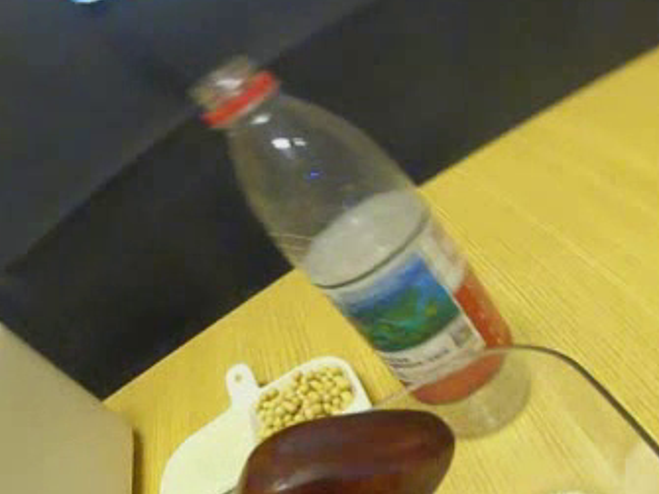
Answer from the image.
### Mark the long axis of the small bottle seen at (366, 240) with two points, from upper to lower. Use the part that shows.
(216, 69) and (503, 422)

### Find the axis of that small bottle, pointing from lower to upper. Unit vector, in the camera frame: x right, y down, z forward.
x=-0.57, y=-0.77, z=-0.27

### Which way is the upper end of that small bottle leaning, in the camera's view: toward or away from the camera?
toward

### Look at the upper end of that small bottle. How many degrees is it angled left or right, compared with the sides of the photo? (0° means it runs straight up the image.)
left by 39 degrees

